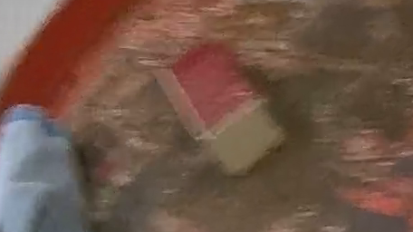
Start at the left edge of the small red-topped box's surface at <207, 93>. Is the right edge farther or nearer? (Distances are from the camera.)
Nearer.
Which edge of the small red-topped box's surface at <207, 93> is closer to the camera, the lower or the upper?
Lower.
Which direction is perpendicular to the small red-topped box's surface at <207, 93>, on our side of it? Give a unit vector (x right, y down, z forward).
(-0.48, -0.60, -0.64)
